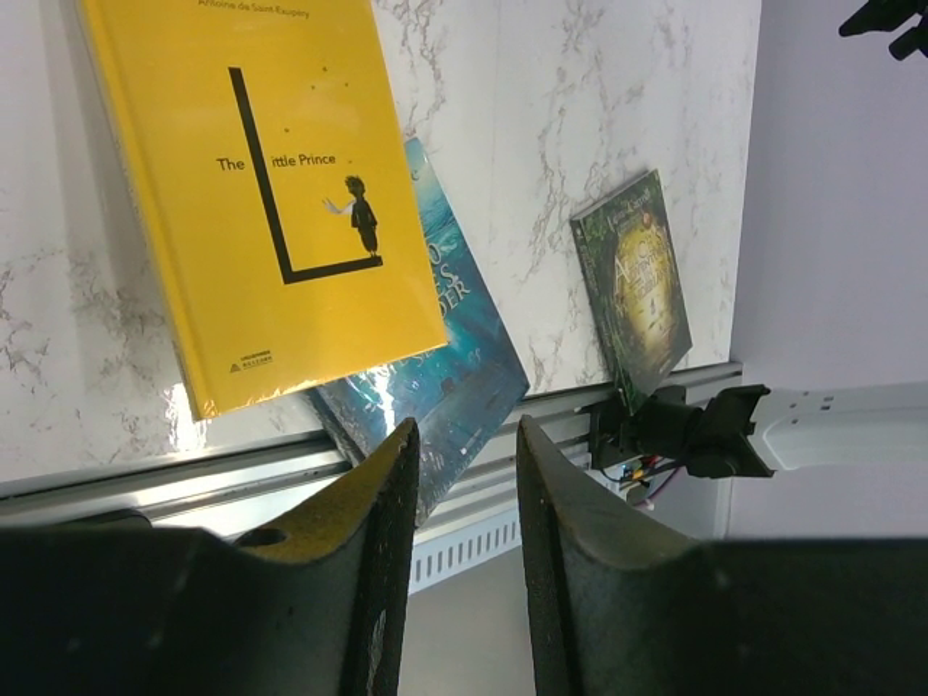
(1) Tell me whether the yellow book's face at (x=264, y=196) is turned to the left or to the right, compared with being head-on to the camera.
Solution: Right.
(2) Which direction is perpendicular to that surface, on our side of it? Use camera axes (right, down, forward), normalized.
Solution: (0.61, -0.03, -0.79)
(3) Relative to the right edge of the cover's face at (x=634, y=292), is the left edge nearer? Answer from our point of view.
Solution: Yes.
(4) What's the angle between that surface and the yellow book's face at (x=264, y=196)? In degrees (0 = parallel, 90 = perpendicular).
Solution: 7°.
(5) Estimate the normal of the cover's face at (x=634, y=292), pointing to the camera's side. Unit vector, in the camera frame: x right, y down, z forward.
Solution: (0.66, 0.07, -0.74)
